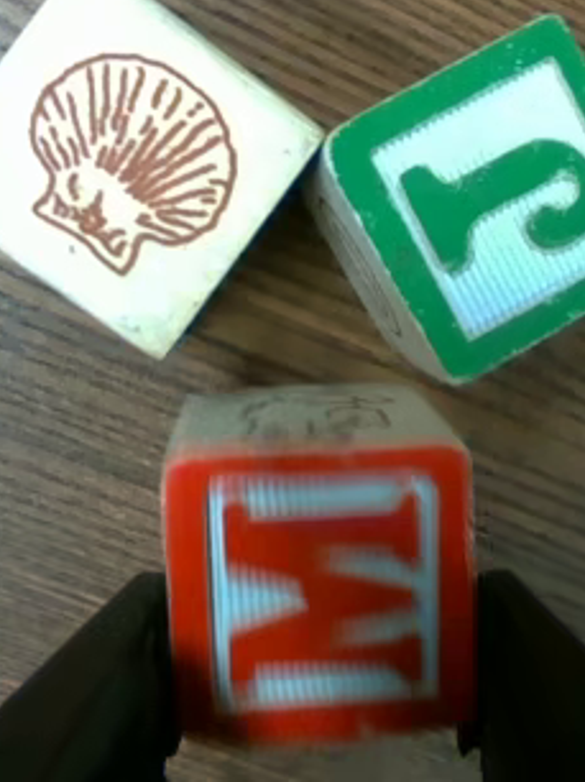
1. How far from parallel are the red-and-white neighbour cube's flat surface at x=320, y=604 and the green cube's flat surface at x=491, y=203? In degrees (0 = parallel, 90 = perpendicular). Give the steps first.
Normal (right, down, forward): (0.00, 0.14, -0.99)
Other normal: (0.06, 0.15, -0.99)
Result: 4 degrees
